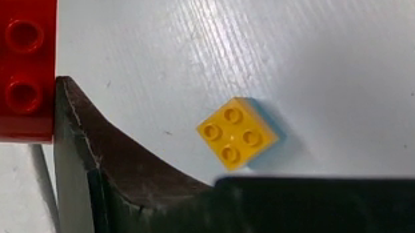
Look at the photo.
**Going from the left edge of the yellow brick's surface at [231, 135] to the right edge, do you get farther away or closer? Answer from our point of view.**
closer

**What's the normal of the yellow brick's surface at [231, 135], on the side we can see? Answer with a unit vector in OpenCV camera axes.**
(-0.27, 0.06, -0.96)

